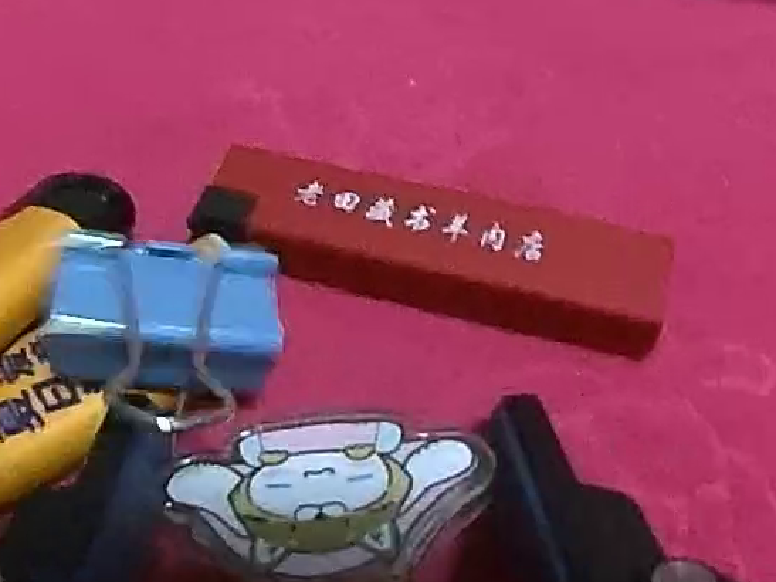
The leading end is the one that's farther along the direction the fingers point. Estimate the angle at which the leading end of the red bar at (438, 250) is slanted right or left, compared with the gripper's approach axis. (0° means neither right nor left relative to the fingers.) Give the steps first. Ends: left (208, 189); right (667, 308)
Axis, right to left (right, down, forward): x=-0.95, y=-0.26, z=0.17
Fingers: x=-0.07, y=-0.37, z=0.93
Result: 71 deg left
